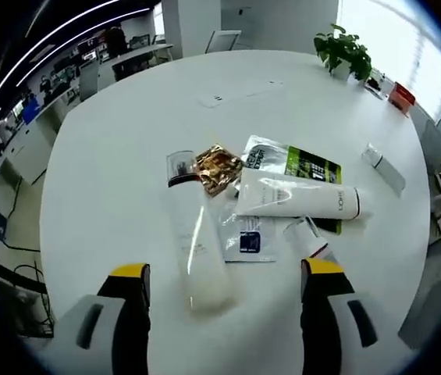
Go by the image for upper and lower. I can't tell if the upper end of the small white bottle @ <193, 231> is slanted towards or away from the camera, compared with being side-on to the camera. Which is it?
Away from the camera
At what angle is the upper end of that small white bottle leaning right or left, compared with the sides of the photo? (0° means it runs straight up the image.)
Left by 14°
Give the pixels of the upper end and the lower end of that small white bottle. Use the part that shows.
<178, 151> and <216, 308>
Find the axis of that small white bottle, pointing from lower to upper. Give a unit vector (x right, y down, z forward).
x=-0.27, y=-0.83, z=0.48
